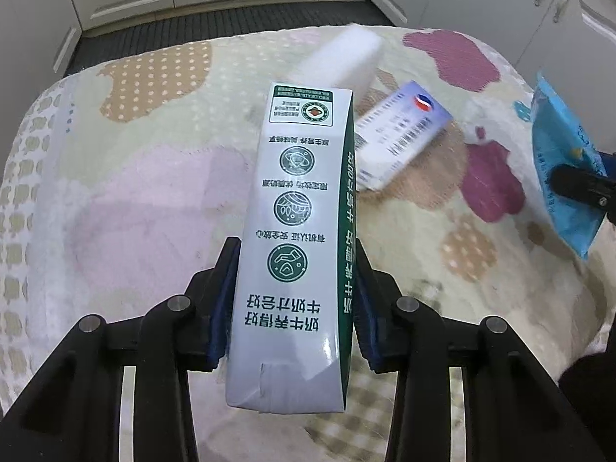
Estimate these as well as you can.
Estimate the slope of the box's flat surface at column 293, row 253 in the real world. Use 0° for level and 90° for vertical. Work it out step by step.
Normal (right, down, forward): x=0.03, y=-0.31, z=-0.95
Up: x=0.12, y=-0.36, z=-0.93
Result: 6 degrees
